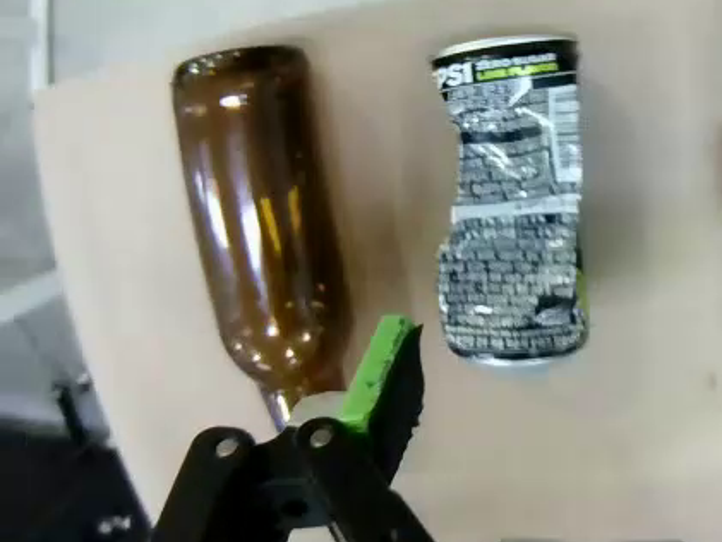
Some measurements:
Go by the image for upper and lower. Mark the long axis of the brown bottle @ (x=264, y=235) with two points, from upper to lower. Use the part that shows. (x=239, y=48) and (x=305, y=419)
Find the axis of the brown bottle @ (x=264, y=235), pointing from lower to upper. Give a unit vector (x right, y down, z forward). x=-0.16, y=-0.96, z=-0.25
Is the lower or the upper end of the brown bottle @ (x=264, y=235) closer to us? Upper.
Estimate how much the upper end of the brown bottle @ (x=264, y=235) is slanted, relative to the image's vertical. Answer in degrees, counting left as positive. 10
